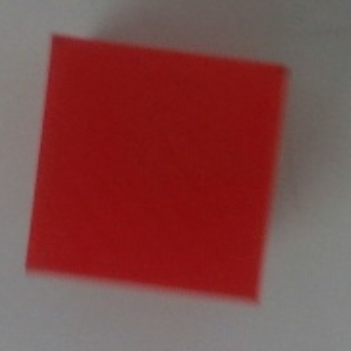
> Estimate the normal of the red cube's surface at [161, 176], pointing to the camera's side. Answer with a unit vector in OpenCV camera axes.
x=0.01, y=0.07, z=-1.00
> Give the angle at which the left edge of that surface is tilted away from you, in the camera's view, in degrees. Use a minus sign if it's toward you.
0
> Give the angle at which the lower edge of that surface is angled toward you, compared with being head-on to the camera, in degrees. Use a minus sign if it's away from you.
-4
